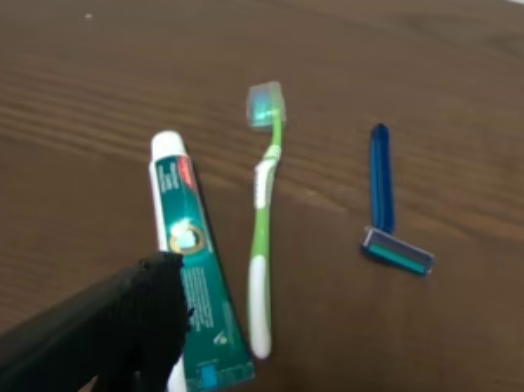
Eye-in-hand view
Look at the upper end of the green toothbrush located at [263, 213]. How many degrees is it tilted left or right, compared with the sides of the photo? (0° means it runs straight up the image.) Right by 4 degrees.
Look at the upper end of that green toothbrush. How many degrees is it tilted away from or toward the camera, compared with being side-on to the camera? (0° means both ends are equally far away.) Away by 45 degrees.
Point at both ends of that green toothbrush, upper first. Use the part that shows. [272, 82] and [254, 359]
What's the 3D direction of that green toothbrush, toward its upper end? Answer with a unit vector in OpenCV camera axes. [0.03, -0.72, 0.70]
